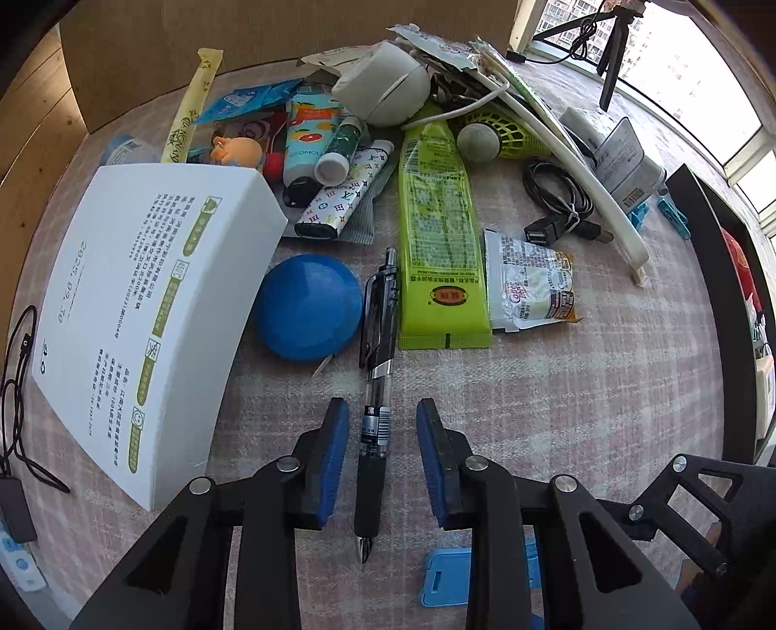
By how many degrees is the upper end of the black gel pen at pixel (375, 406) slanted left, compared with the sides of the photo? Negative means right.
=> -4
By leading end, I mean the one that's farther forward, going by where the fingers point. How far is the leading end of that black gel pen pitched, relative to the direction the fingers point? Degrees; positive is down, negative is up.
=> -59
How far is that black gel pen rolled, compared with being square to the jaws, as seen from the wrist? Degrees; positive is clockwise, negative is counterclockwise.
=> 4
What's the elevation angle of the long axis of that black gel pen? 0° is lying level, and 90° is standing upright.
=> 0°
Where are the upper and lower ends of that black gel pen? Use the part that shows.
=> (385, 246) and (365, 563)
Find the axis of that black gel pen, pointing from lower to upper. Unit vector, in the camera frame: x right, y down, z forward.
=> x=0.05, y=-0.95, z=0.31
